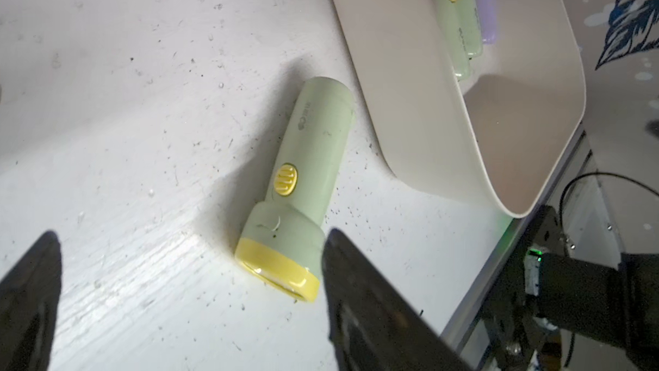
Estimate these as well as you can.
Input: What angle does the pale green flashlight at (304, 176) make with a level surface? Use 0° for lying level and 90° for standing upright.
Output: 5 degrees.
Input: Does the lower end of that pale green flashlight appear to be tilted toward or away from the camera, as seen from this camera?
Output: Toward the camera.
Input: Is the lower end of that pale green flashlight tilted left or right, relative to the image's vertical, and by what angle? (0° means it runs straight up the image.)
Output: Left by 16 degrees.
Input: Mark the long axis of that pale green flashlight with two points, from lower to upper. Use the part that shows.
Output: (272, 286) and (332, 78)
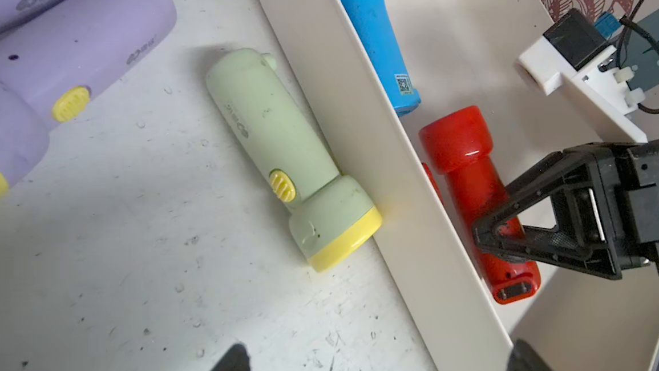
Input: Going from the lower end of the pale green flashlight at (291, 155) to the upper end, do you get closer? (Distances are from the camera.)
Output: No.
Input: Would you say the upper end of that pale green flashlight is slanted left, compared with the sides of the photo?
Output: Yes.
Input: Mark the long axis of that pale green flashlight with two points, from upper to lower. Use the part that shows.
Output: (226, 53) and (354, 252)
